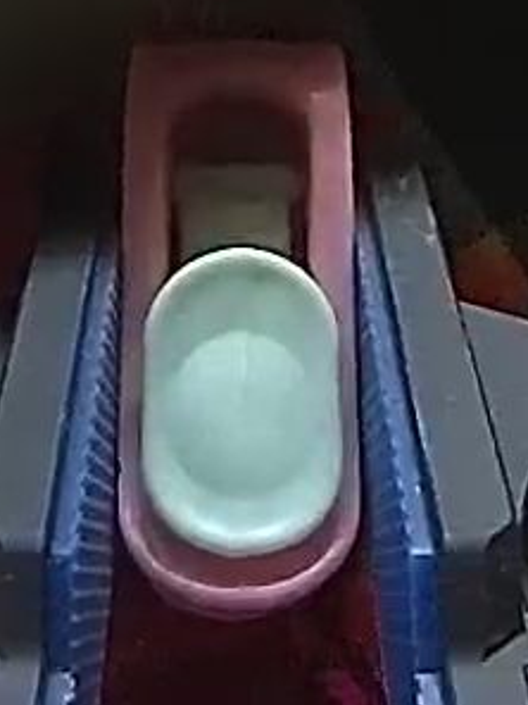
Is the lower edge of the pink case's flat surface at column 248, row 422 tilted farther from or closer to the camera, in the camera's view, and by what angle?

closer to the camera by 5 degrees

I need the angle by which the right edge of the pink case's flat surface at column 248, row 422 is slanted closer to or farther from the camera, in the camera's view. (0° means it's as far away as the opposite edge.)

farther from the camera by 4 degrees

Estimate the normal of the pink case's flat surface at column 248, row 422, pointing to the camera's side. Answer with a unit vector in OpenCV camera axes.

[0.08, -0.14, -0.99]

